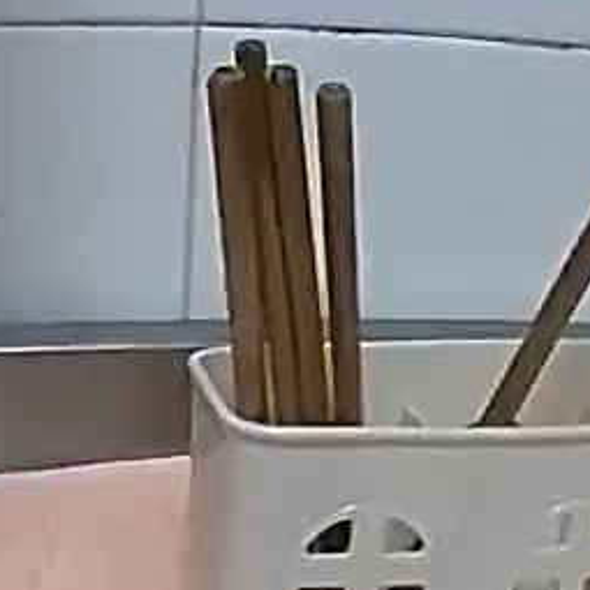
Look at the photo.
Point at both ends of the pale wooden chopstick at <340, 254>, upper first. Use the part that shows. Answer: <332, 81> and <348, 427>
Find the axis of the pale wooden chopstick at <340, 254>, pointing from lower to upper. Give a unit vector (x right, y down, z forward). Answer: (-0.06, -0.77, -0.63)
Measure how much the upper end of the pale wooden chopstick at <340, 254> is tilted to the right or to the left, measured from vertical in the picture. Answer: 3 degrees to the left
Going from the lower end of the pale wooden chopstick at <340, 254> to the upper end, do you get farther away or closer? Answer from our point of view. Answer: Closer
